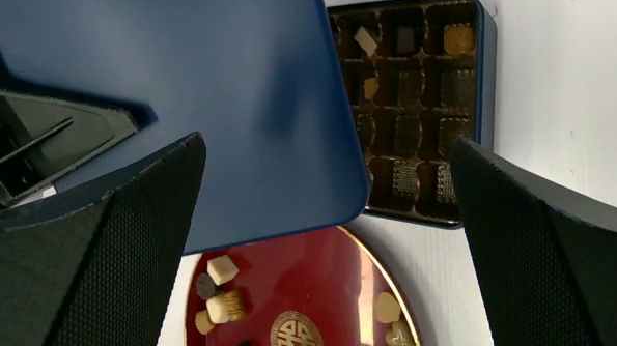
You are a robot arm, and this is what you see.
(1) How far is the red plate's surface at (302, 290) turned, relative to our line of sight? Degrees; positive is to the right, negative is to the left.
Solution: -38
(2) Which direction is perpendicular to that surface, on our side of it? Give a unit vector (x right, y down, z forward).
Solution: (-0.58, 0.05, -0.81)
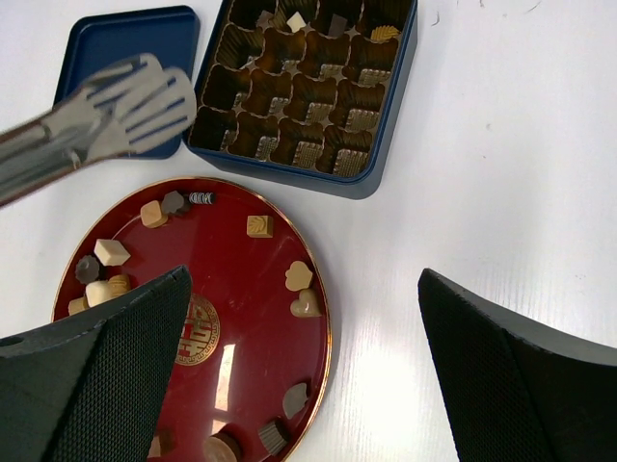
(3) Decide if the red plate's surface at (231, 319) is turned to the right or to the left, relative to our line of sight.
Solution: Left.
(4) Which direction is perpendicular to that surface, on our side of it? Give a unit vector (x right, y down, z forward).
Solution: (-0.28, -0.16, -0.95)
